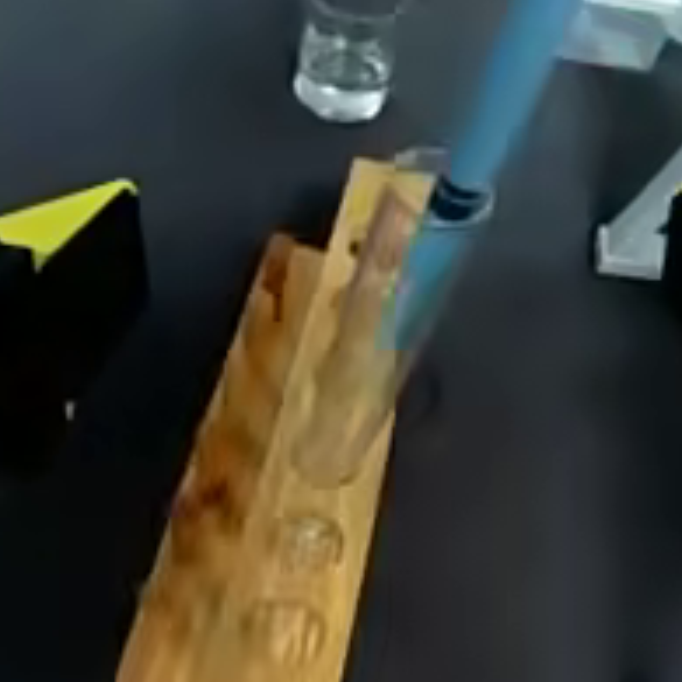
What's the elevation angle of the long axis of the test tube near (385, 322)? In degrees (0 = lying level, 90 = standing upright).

84°.

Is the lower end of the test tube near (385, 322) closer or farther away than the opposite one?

Farther away.

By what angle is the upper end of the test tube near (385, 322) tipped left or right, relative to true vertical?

Right by 2°.

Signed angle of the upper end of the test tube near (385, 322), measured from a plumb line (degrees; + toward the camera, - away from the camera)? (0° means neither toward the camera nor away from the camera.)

-5

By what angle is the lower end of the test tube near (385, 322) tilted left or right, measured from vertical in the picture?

Left by 20°.

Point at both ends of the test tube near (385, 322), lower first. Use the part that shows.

(321, 487) and (445, 153)

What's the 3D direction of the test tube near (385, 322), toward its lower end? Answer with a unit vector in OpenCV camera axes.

[-0.17, 0.56, 0.81]

